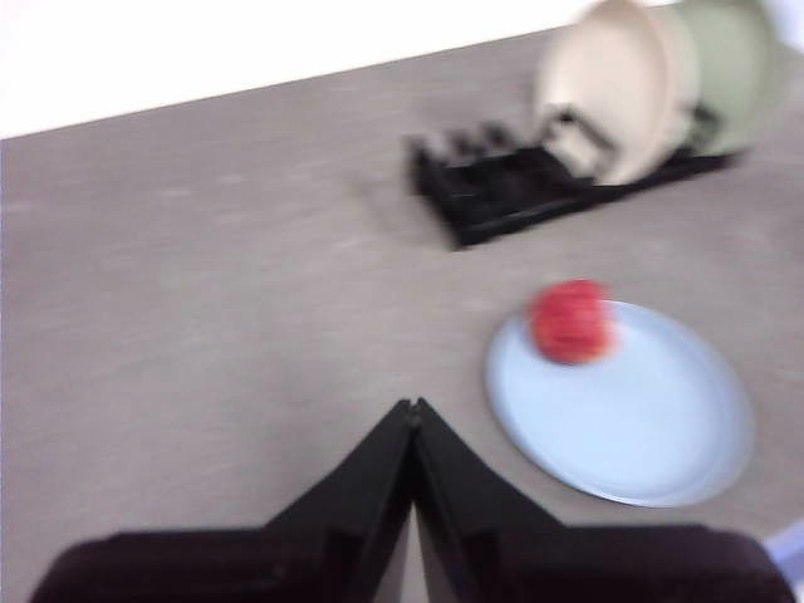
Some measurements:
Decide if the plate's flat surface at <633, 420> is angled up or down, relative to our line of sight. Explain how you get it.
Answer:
Normal (right, down, forward): x=-0.04, y=-0.66, z=-0.75
Result: up
